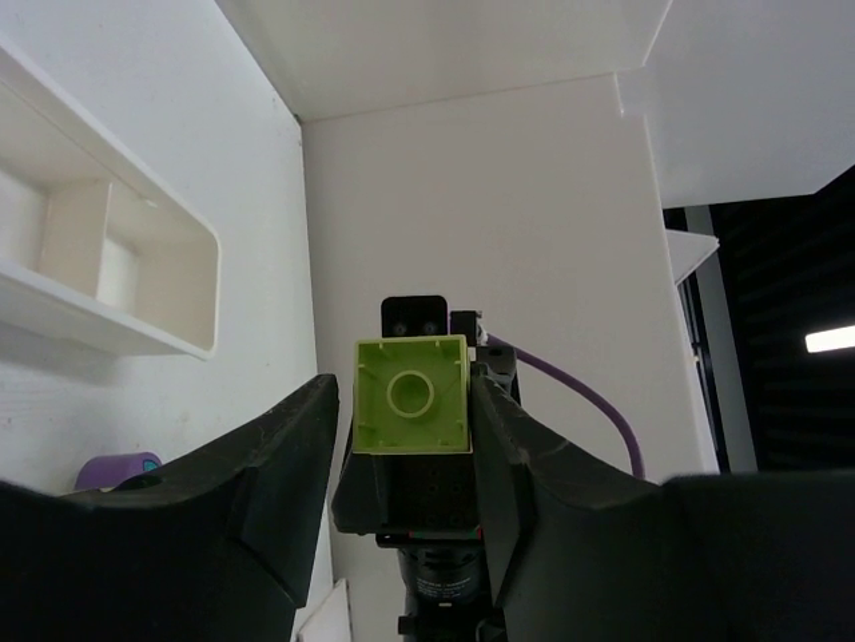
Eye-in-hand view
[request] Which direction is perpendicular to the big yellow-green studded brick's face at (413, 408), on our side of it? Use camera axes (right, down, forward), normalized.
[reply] x=-0.14, y=-0.17, z=-0.97
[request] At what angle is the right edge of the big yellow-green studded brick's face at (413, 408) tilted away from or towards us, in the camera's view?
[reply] 10 deg towards us
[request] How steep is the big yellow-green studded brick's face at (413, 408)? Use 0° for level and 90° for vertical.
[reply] 88 deg
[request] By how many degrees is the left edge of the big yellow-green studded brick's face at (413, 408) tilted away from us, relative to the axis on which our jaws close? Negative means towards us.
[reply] 8
